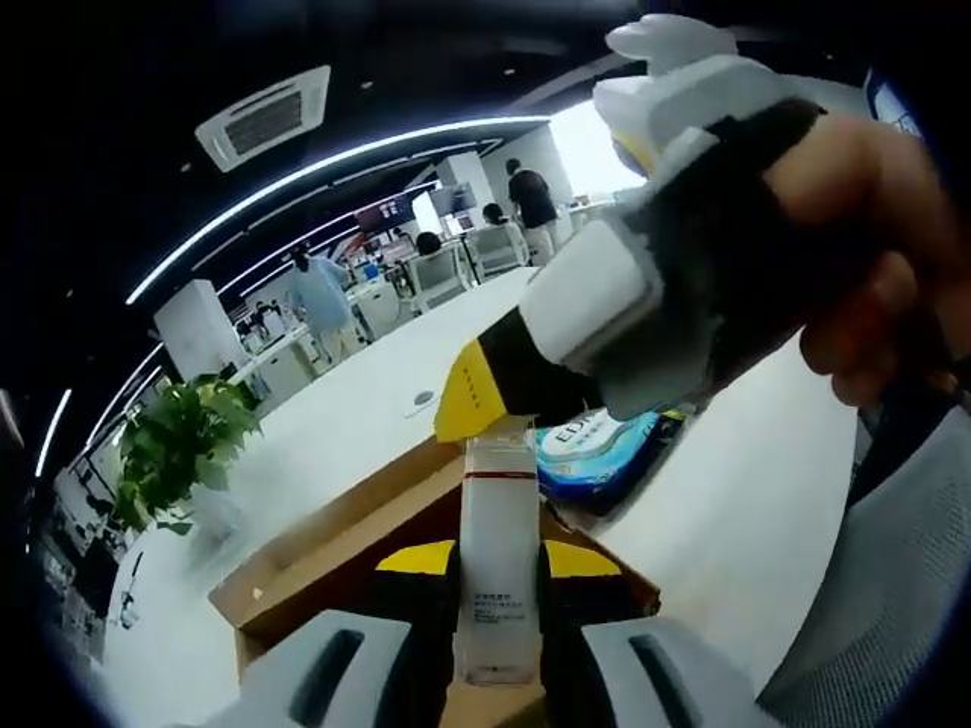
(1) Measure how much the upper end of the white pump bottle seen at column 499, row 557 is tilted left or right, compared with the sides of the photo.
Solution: 0 degrees
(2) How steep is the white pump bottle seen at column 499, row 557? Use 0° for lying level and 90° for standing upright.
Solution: 24 degrees
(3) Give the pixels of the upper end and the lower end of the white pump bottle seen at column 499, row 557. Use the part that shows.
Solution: column 498, row 425 and column 500, row 685
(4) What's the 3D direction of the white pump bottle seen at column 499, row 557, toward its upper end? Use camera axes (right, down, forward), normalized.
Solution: x=0.02, y=-0.80, z=0.60
